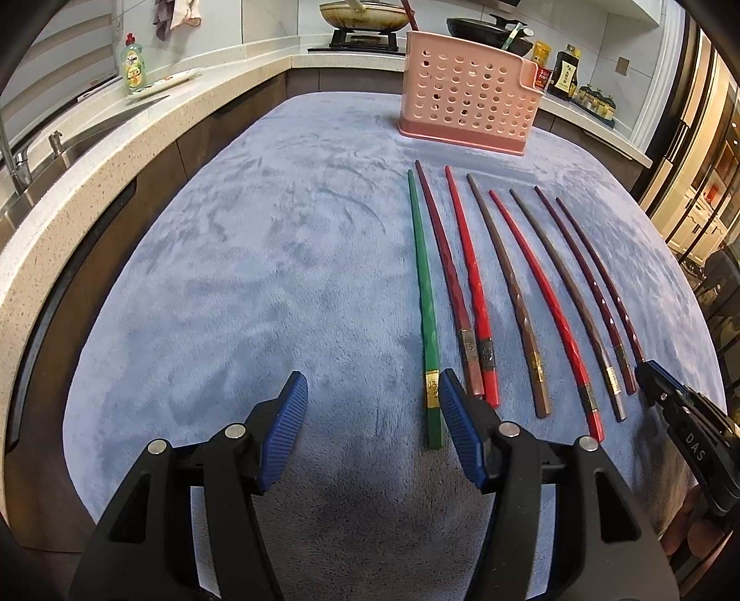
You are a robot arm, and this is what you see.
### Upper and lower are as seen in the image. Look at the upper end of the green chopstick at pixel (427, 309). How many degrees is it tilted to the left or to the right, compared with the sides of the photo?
Left by 5 deg.

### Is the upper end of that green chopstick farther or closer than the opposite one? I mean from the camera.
Farther.

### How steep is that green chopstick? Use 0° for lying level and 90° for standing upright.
0 deg.

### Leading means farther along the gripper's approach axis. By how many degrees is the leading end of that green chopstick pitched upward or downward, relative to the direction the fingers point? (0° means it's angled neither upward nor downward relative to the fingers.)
Up by 39 deg.

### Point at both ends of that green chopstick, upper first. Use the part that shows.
(409, 169) and (435, 449)

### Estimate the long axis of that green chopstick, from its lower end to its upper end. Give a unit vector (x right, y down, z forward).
(0.04, -0.81, 0.58)

